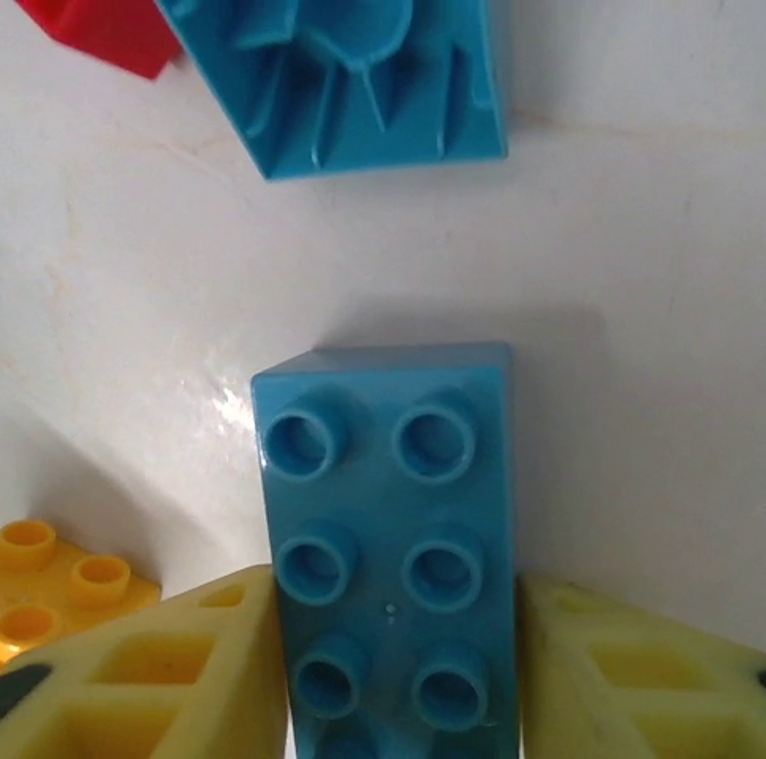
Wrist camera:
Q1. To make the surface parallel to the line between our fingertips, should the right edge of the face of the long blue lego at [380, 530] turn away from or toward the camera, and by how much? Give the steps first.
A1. Normal (right, down, forward): (-0.21, 0.18, -0.96)
Line between the fingertips: (1.00, 0.01, -0.03)
Result: Turn it 10° away from the camera

